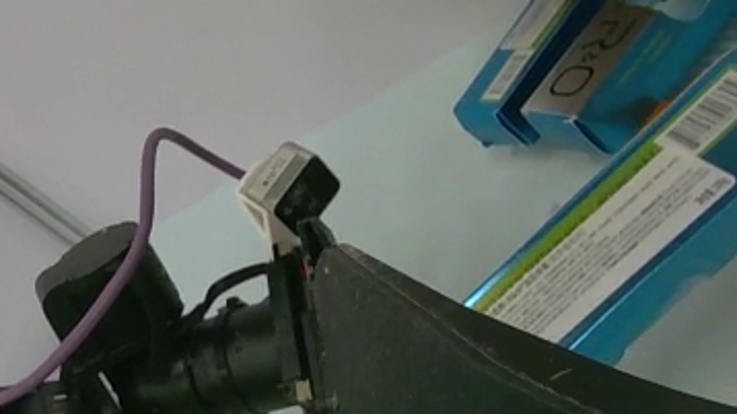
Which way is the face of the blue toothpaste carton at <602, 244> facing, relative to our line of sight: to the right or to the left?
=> left
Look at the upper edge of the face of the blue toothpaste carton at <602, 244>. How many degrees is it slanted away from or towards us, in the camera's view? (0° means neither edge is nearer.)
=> 28° away
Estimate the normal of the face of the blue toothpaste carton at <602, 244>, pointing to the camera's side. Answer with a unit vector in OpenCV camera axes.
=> [-0.46, -0.48, -0.75]
